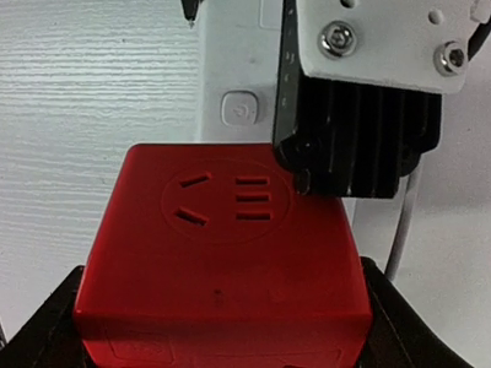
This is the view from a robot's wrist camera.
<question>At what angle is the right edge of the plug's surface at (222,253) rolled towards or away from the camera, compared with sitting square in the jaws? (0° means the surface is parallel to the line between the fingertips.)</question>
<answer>1° away from the camera</answer>
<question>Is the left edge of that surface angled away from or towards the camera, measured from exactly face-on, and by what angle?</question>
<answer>0°</answer>
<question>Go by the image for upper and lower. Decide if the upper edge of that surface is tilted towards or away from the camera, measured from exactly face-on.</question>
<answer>Away from the camera</answer>
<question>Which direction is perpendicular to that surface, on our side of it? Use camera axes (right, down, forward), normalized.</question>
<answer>(0.03, -0.77, -0.64)</answer>
